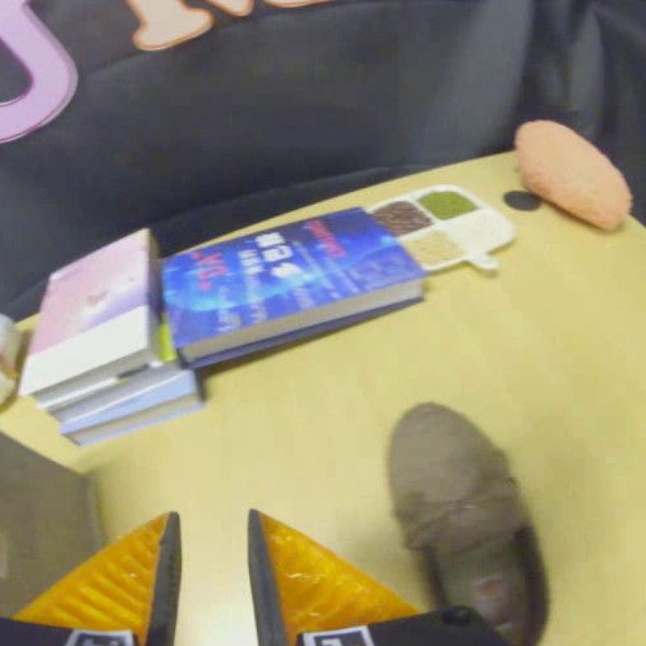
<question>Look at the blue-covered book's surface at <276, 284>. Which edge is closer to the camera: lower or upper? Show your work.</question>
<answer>Normal (right, down, forward): x=-0.07, y=-0.68, z=-0.73
Result: Lower</answer>
